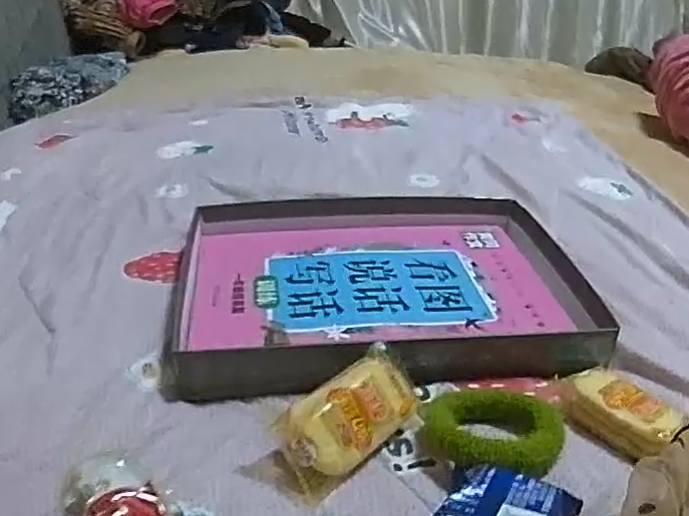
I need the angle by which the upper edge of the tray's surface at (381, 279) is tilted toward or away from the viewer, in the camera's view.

59 degrees away from the viewer.

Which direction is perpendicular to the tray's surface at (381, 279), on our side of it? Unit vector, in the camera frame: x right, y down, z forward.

x=0.01, y=-0.88, z=-0.48

